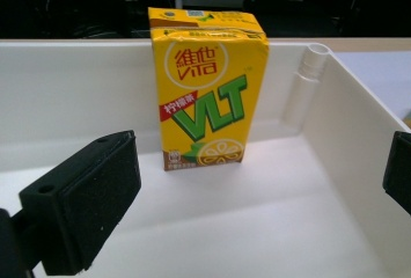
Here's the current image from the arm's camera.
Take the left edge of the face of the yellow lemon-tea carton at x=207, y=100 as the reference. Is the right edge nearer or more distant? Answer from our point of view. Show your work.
Normal (right, down, forward): [0.15, 0.71, -0.69]
Result: more distant
